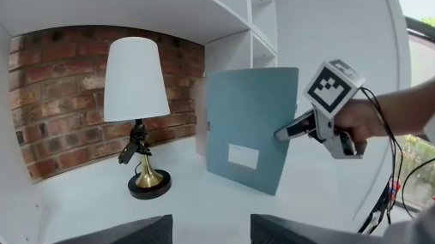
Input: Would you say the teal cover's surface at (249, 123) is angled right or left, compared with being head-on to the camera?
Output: left
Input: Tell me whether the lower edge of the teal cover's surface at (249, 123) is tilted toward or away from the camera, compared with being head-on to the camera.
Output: away
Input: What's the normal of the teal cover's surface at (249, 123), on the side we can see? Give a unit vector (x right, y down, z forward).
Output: [-0.55, 0.18, -0.82]
